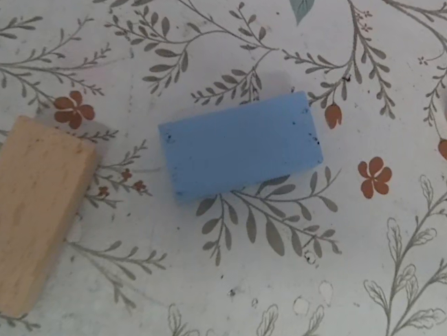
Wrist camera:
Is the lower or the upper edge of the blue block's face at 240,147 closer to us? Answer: The lower edge.
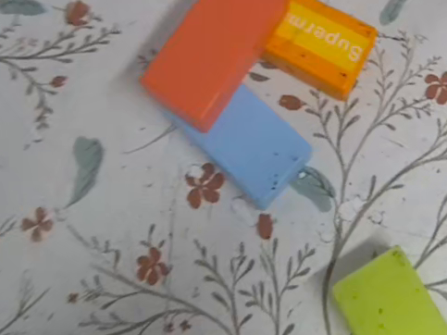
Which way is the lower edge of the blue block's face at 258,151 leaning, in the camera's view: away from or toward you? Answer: Toward me.
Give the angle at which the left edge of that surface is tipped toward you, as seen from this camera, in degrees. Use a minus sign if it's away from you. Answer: -4
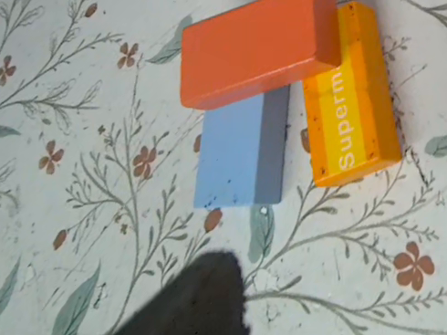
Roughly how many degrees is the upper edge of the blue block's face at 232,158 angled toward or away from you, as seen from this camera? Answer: 6 degrees away from me.
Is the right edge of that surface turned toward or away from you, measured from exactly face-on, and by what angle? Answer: 43 degrees toward me.
